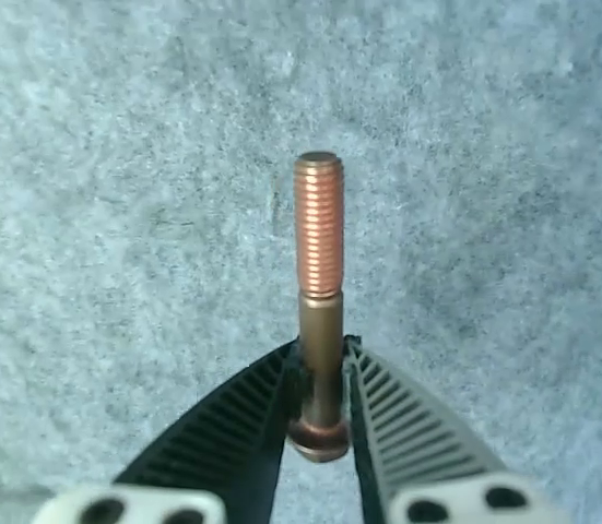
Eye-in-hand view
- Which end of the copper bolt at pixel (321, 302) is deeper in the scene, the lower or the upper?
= the lower end
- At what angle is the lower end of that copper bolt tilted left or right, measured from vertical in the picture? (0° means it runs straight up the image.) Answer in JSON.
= {"direction": "right", "degrees": 1}
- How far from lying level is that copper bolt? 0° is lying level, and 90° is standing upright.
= 5°
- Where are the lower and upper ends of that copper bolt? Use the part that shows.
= (324, 461) and (318, 152)
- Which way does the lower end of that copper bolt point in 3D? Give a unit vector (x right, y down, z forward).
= x=0.03, y=0.94, z=0.35
